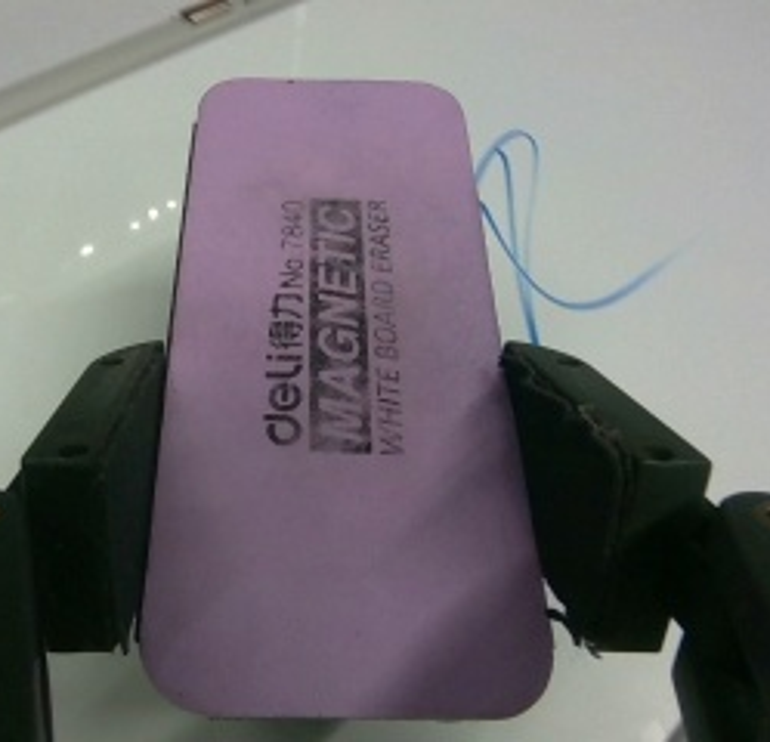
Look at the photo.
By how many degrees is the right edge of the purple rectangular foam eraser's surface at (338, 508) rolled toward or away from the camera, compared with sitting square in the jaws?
Away by 1°
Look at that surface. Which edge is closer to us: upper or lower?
Lower
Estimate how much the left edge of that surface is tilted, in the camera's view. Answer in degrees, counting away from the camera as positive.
-7
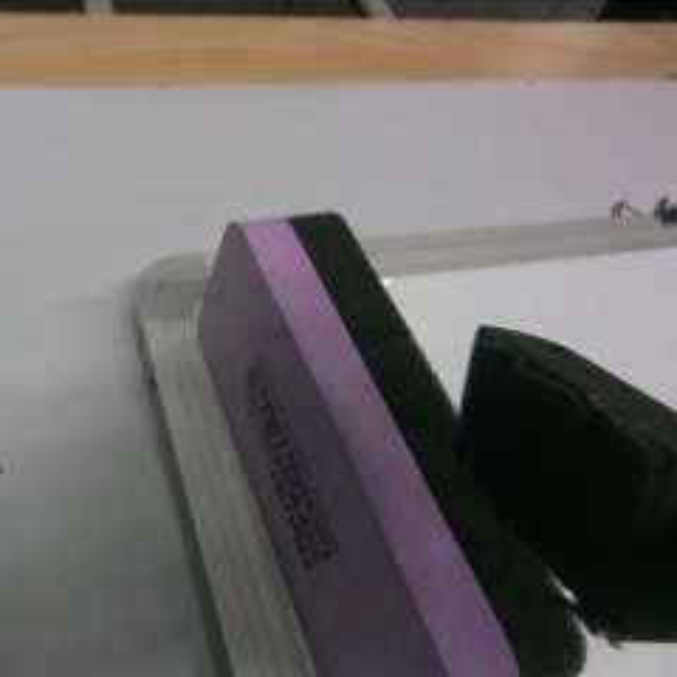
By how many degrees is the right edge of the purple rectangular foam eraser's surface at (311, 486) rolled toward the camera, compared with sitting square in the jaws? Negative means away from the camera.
71
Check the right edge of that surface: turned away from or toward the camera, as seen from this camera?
Toward
